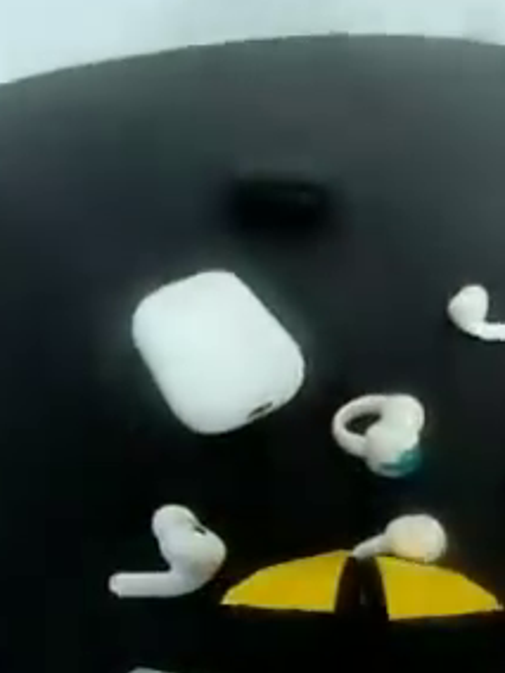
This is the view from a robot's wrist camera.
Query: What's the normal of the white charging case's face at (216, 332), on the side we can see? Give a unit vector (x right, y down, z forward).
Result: (0.04, -0.66, -0.75)
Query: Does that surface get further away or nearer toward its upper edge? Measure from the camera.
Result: Further away
